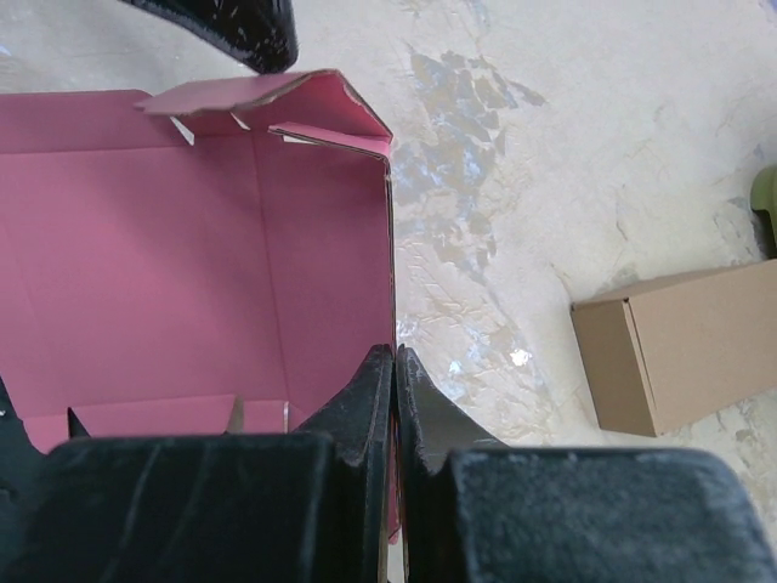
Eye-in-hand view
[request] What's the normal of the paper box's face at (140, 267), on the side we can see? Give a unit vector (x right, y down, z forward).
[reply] (0.10, 0.37, -0.92)
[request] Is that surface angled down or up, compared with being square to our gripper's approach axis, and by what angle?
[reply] Up by 27 deg
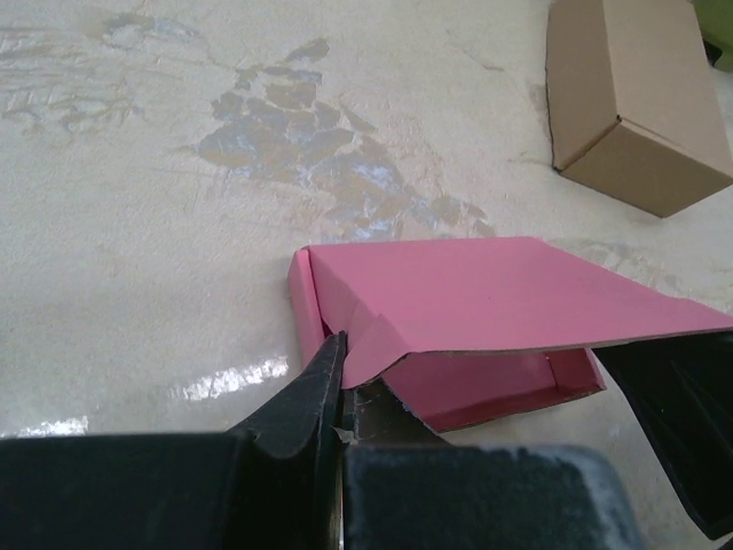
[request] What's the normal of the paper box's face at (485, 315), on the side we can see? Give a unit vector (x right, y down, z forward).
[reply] (0.07, -0.95, -0.31)
